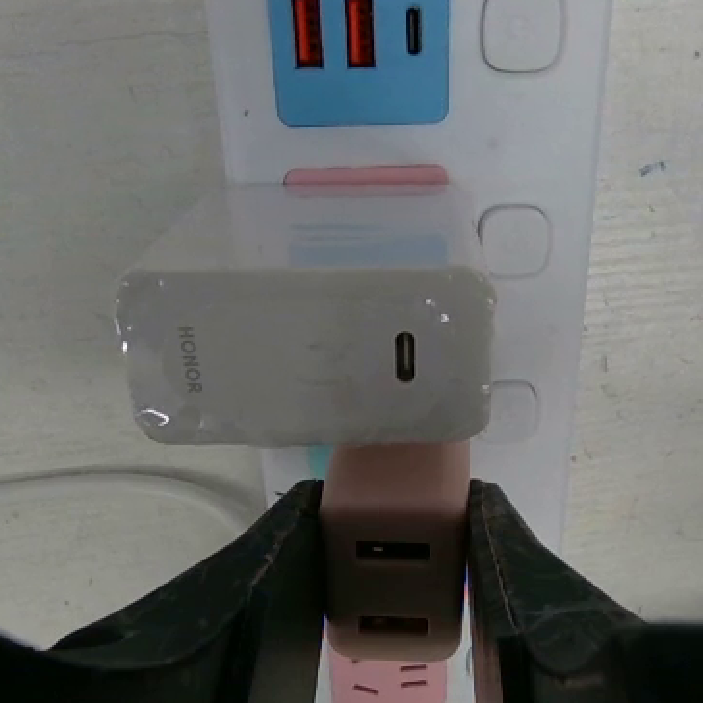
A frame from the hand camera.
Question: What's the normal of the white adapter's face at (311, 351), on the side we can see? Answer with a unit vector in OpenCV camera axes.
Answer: (-0.04, 0.38, -0.92)

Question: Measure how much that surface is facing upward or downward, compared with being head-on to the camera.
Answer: 23 deg down

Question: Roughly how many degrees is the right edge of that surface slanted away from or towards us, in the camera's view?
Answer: 6 deg towards

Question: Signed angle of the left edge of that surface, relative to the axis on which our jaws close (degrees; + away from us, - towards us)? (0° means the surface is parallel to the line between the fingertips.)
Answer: -3

